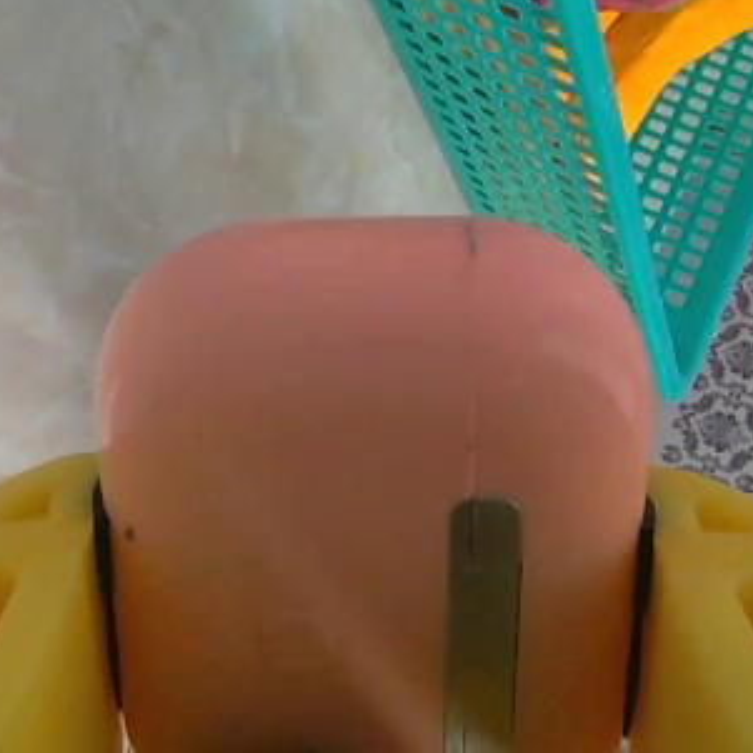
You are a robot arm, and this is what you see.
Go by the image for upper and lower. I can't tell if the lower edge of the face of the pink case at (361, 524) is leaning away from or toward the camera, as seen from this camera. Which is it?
Away.
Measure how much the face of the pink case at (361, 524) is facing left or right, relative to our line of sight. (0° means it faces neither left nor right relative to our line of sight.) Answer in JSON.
{"direction": "right", "degrees": 1}
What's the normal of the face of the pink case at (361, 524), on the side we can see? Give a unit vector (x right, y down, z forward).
x=0.02, y=0.40, z=-0.92
